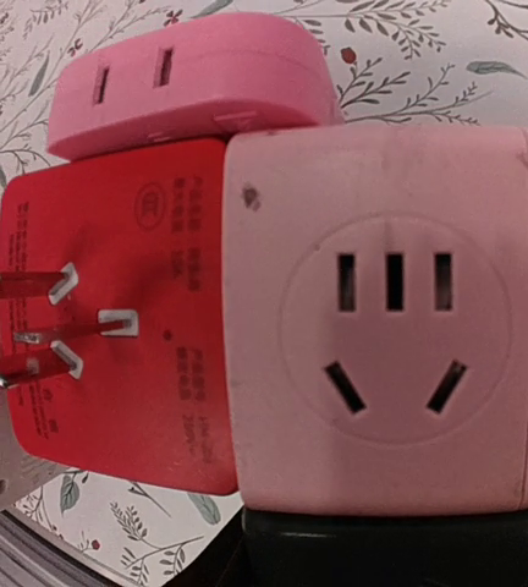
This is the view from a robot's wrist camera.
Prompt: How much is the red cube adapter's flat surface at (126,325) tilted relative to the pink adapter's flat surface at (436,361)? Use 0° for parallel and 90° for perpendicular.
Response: 1°

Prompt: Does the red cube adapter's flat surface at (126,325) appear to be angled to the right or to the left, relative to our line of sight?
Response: left

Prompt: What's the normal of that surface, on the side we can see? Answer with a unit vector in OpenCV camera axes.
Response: x=-0.31, y=0.02, z=-0.95

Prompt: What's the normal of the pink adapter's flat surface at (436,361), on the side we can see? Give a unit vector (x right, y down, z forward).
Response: x=-0.31, y=0.03, z=-0.95

